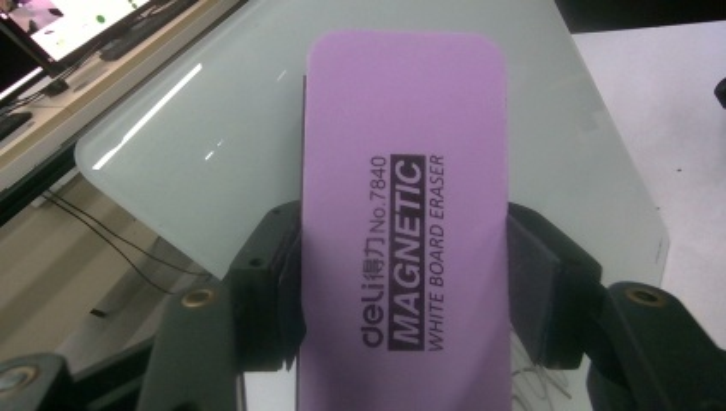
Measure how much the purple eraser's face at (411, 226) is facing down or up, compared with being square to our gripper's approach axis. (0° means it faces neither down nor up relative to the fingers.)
up by 22°
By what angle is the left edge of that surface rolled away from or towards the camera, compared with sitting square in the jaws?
towards by 3°
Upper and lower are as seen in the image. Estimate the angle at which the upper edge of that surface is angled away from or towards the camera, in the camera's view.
0°
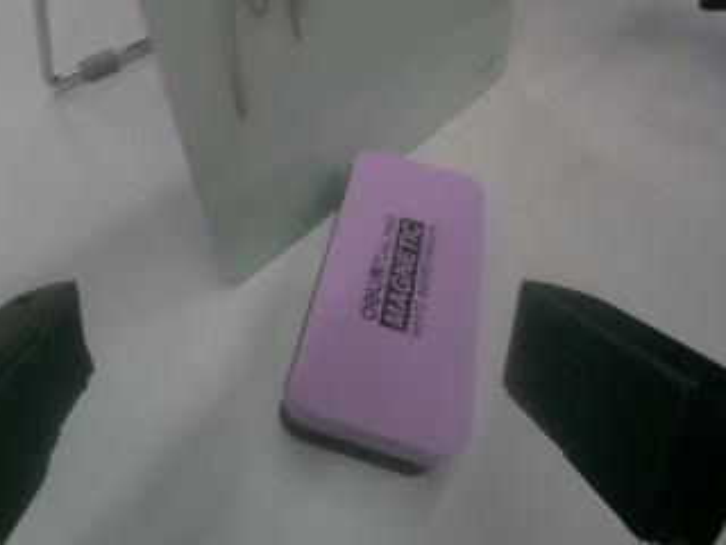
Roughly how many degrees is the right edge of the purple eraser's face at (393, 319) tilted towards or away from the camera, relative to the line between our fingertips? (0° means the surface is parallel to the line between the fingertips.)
away by 4°
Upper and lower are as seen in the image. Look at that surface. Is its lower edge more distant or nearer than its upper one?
nearer
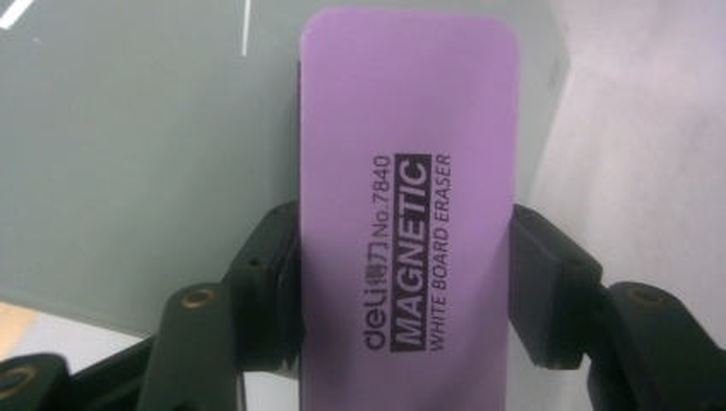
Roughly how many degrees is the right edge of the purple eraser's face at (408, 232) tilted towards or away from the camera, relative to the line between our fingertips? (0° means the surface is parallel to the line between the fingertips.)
away by 4°
